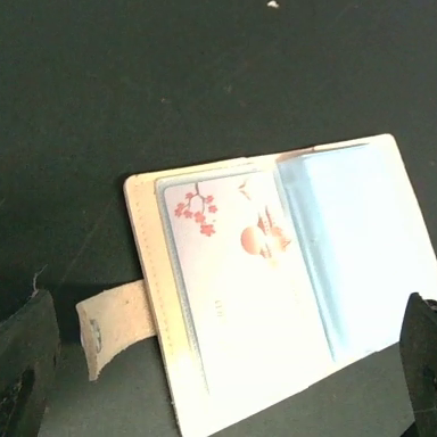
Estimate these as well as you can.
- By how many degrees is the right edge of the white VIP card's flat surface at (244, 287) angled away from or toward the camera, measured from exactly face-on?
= away by 26°
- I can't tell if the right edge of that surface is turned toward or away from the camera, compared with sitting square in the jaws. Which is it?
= away
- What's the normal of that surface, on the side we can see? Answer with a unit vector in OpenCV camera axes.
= x=0.39, y=-0.16, z=-0.91
